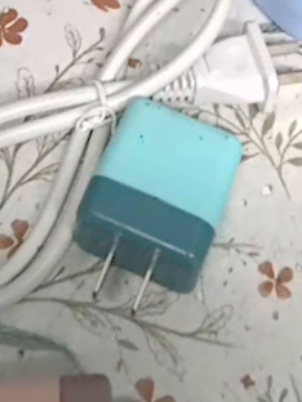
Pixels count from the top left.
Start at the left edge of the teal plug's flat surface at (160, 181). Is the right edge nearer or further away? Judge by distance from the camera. further away
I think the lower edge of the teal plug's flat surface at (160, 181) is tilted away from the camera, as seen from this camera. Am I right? no
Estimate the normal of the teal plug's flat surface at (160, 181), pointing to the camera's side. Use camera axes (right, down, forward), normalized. x=0.12, y=-0.47, z=-0.88
